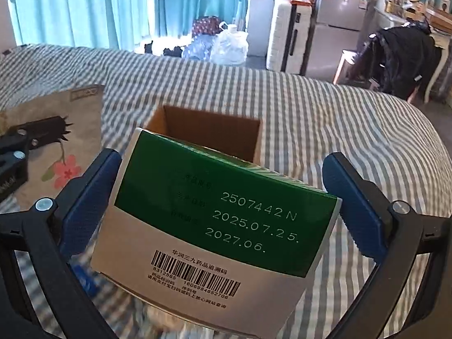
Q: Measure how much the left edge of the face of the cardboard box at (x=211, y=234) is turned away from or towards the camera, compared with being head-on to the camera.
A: 8 degrees away from the camera
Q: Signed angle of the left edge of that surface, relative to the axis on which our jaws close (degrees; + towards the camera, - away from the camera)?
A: -5
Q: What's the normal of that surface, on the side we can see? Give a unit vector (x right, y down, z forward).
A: (-0.08, -0.04, -1.00)
